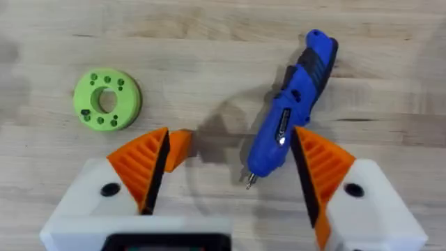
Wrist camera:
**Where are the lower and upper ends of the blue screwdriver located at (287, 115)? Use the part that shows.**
(247, 188) and (331, 35)

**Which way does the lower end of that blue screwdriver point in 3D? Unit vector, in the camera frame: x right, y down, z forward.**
[-0.48, 0.88, 0.01]

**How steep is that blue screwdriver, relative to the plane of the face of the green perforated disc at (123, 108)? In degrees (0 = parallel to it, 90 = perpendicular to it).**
3 deg

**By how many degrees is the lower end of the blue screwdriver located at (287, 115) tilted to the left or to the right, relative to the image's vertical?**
to the left by 29 deg

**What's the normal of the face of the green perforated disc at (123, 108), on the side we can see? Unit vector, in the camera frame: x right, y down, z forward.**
[-0.04, 0.05, -1.00]

